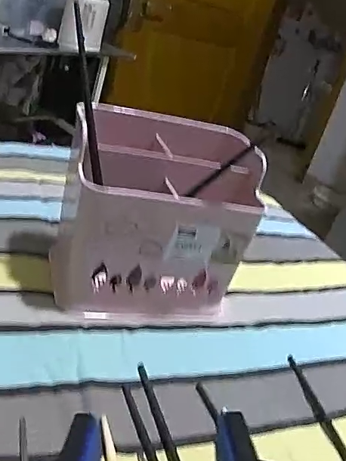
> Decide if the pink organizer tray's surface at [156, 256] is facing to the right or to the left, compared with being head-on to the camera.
right
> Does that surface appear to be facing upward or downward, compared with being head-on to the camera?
down
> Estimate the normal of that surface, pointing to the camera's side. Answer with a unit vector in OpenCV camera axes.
[0.26, 0.56, -0.79]
